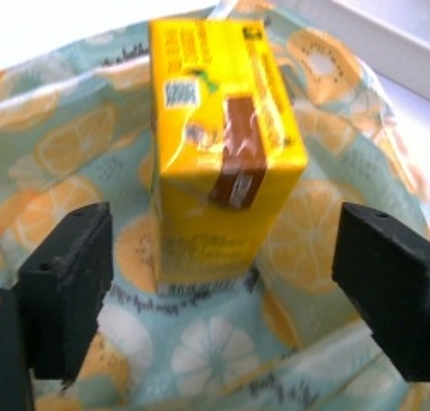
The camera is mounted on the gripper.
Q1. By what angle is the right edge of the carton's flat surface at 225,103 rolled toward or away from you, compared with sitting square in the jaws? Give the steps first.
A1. Normal (right, down, forward): [0.13, -0.47, -0.87]
Line between the fingertips: [1.00, 0.00, 0.06]
Result: Away from me by 4°.

